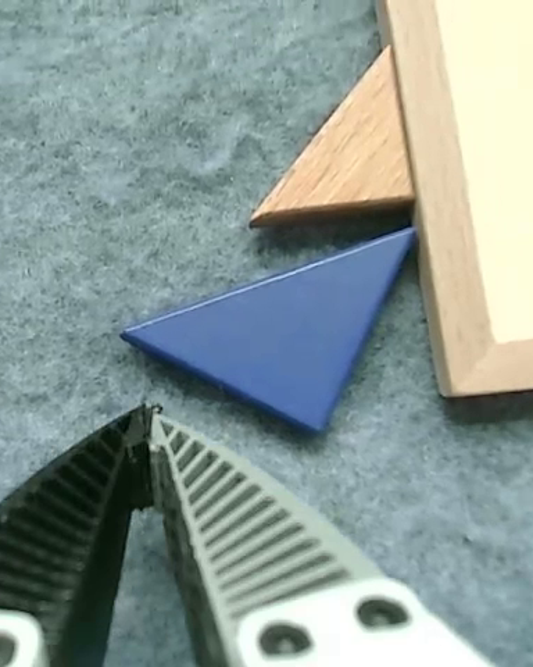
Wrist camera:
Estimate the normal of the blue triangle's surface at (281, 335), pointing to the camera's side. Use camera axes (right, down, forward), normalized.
x=0.03, y=-0.14, z=-0.99
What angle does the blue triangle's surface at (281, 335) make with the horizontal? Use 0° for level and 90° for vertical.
2 degrees.
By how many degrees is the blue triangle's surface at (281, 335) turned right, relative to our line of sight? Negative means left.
3
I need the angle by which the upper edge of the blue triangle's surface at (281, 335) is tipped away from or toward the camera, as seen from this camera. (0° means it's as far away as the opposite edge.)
8 degrees away.
